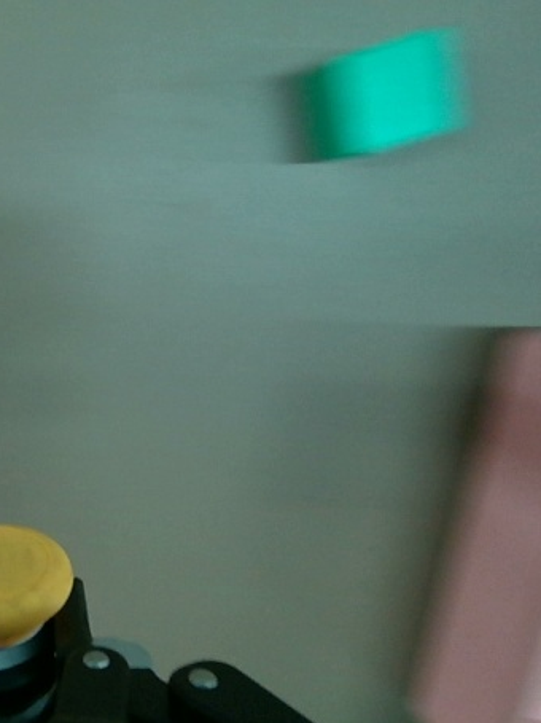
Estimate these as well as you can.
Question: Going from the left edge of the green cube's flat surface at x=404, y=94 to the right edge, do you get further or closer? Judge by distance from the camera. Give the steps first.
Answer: Normal (right, down, forward): (0.26, 0.24, -0.94)
Result: further

